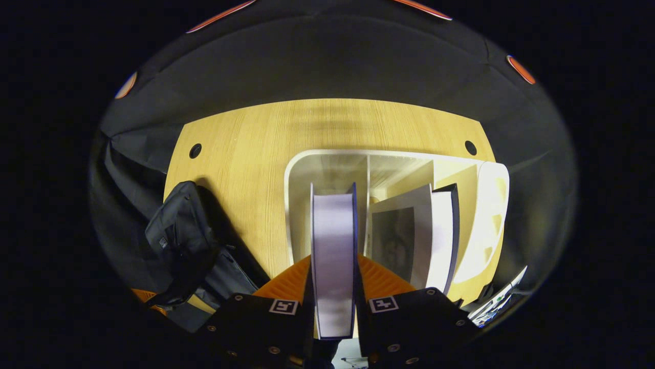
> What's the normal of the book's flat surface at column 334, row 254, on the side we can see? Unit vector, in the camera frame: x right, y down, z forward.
x=-0.02, y=-0.39, z=-0.92
